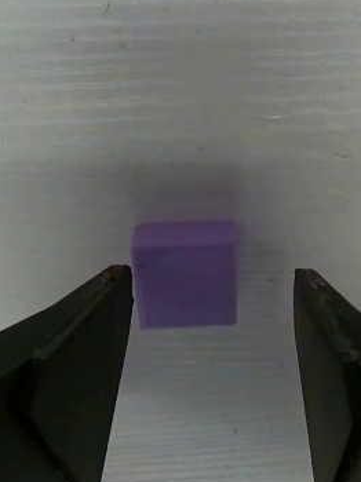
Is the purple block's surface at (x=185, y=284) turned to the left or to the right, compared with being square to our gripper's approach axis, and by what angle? 5 deg right
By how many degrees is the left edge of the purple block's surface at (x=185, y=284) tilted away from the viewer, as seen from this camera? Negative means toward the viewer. 1
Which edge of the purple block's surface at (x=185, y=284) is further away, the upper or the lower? lower
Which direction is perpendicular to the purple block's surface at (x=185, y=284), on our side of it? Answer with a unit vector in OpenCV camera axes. [-0.02, 0.45, -0.89]
